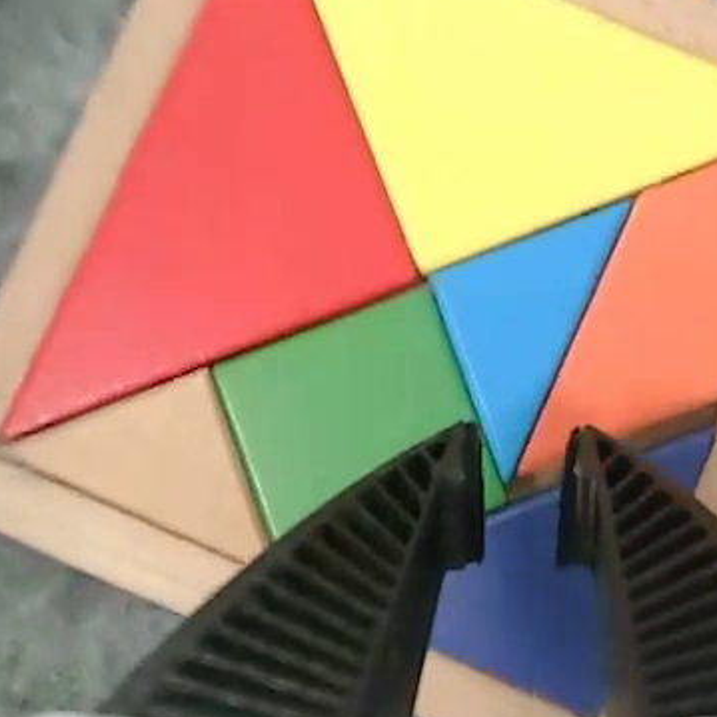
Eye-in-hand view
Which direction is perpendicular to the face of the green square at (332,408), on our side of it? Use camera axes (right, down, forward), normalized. x=-0.19, y=-0.04, z=-0.98
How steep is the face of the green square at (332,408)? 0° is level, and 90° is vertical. 2 degrees
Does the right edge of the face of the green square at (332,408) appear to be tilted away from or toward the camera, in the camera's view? Toward
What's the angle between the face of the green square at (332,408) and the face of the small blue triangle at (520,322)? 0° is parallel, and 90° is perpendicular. 2 degrees
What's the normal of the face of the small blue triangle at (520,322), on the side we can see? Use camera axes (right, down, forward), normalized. x=-0.15, y=-0.03, z=-0.99
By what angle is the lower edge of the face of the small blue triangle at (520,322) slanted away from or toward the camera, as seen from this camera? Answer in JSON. {"direction": "toward", "degrees": 4}
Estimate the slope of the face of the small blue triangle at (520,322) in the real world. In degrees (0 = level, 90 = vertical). 3 degrees
